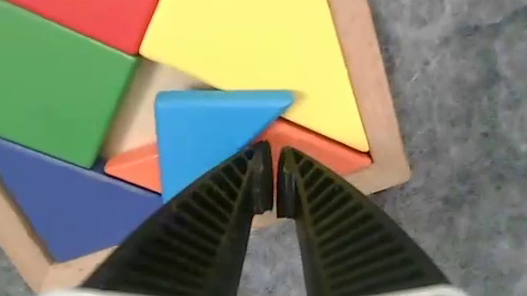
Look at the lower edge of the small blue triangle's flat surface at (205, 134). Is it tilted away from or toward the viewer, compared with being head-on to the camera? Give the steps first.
Normal (right, down, forward): x=-0.03, y=0.47, z=-0.88
Result: away from the viewer
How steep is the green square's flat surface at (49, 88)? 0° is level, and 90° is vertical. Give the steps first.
Normal (right, down, forward): x=-0.02, y=0.48, z=-0.88
Up: x=0.00, y=0.45, z=-0.89
Result: 3°
